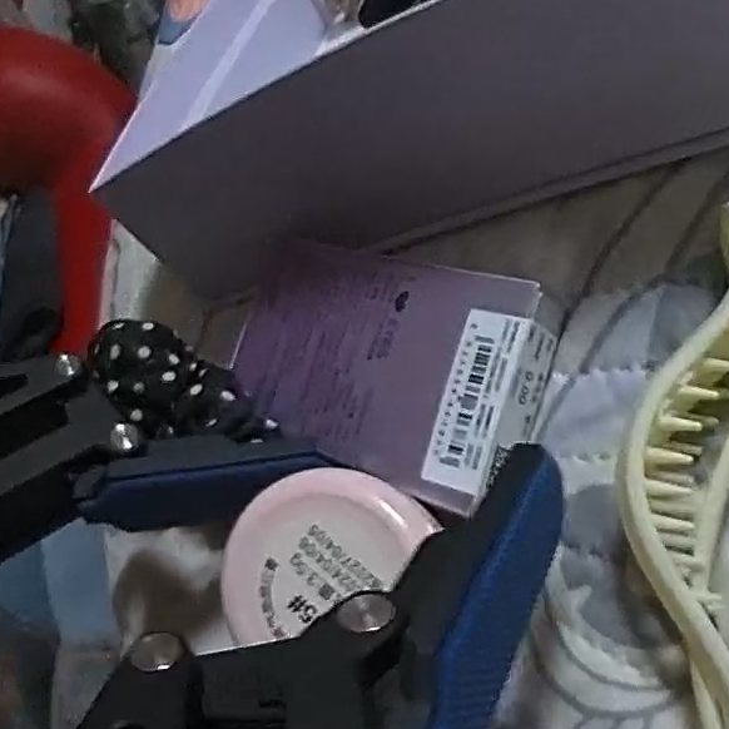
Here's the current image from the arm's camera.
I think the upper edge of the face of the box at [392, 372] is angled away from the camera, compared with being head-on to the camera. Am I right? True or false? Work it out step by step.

Normal (right, down, forward): x=-0.61, y=-0.34, z=-0.72
Result: true

